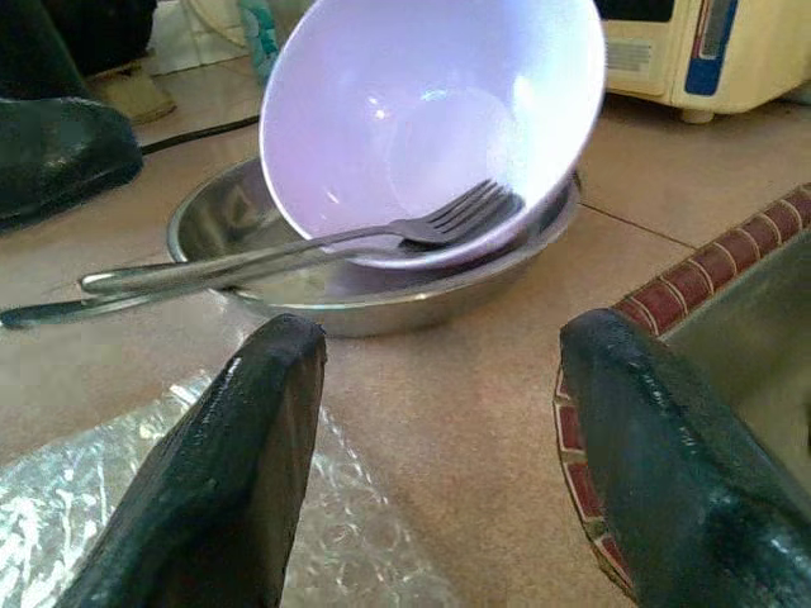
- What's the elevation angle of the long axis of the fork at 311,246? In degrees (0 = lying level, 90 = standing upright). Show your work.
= Ends: left 81,289; right 514,209
Axis, right to left (right, down, forward): x=-0.83, y=0.23, z=-0.52
Up: x=-0.12, y=-0.79, z=-0.61
Result: 13 deg.
